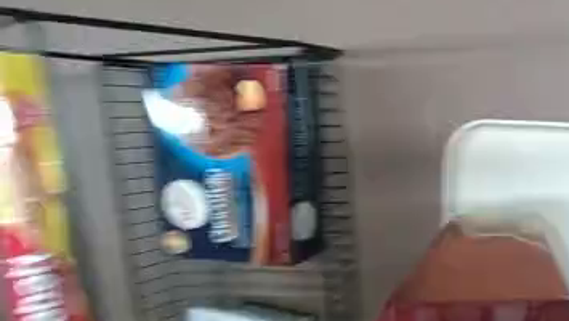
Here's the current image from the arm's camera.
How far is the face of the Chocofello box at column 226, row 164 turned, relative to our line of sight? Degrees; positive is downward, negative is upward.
7
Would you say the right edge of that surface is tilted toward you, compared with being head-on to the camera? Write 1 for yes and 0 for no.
1
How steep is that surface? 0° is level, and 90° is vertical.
2 degrees
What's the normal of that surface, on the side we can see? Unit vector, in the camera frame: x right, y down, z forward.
x=-0.51, y=0.09, z=-0.86
